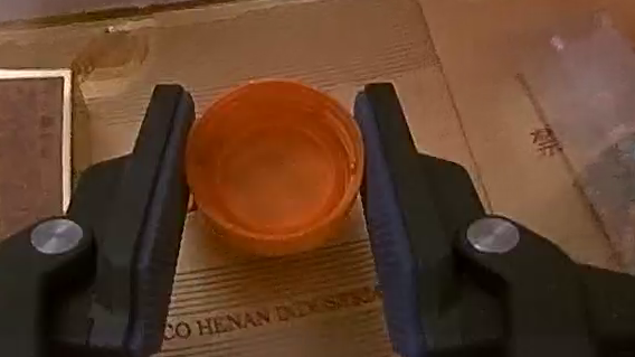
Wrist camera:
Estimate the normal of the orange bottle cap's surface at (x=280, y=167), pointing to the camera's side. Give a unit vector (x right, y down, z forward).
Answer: (0.06, 0.05, -1.00)
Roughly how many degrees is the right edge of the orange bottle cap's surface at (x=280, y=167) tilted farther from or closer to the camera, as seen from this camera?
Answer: 0 degrees
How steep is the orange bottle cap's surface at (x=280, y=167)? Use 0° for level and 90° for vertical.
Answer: 20 degrees
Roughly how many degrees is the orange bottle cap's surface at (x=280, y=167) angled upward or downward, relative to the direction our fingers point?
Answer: 33 degrees up
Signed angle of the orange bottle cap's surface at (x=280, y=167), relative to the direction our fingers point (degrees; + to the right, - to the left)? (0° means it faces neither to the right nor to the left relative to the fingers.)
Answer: -1
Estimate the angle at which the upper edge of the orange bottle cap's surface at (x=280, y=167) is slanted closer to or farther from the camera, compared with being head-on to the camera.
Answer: 2 degrees closer
